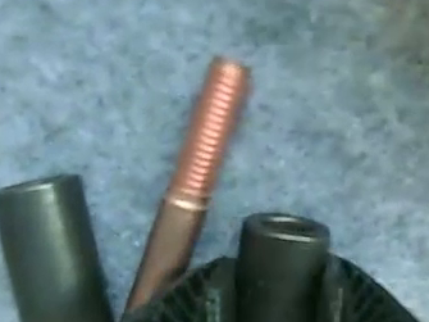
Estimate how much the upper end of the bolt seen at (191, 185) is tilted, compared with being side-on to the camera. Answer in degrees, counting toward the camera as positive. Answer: 12
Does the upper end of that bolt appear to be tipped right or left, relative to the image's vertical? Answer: right
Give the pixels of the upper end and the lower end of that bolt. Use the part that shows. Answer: (235, 61) and (144, 316)
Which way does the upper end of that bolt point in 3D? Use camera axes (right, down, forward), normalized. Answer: (0.33, -0.93, -0.15)
